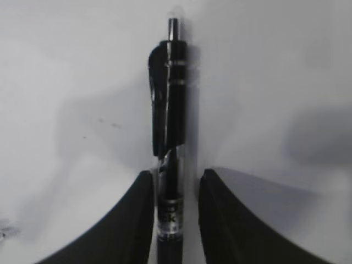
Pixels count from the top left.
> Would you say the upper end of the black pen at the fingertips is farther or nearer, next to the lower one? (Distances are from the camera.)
nearer
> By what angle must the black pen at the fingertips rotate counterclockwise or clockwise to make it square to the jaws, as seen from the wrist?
0 deg
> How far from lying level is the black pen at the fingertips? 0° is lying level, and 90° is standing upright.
2 deg
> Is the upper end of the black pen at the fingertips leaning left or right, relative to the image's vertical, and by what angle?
left by 1 deg
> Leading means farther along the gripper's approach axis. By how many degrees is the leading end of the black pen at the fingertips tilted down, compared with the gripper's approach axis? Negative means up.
-71
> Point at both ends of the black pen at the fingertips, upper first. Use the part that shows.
(168, 18) and (170, 263)
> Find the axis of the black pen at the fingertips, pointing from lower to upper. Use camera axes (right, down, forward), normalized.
[-0.01, -0.99, -0.14]
